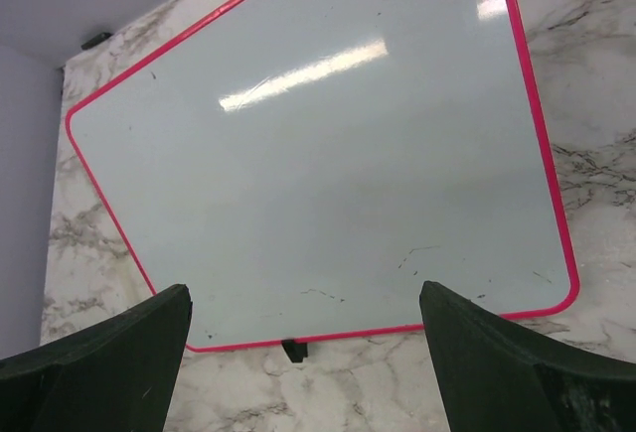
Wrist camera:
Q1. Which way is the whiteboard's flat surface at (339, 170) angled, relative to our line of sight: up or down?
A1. down

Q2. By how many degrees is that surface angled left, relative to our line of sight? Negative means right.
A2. 20

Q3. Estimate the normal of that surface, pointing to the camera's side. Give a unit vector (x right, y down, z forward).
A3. (-0.37, 0.34, -0.86)

